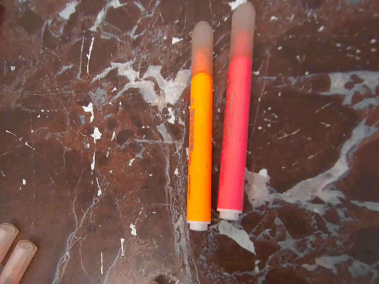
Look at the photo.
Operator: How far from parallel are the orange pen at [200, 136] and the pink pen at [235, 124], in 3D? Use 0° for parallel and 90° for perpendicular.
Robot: 4 deg
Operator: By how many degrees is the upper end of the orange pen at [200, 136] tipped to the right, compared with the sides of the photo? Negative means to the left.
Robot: 2
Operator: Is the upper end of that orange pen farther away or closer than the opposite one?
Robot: Farther away
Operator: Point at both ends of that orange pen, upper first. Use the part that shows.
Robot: [203, 21] and [197, 231]
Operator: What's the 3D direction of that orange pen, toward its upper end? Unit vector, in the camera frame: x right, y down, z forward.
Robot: [0.02, -0.95, 0.31]
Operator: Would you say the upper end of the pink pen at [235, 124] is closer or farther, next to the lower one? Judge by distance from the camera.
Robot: Farther
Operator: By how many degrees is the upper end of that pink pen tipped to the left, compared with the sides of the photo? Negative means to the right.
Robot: -4
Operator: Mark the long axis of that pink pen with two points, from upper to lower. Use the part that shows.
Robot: [244, 3] and [229, 219]
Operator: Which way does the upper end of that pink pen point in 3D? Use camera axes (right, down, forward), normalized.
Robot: [0.08, -0.95, 0.29]
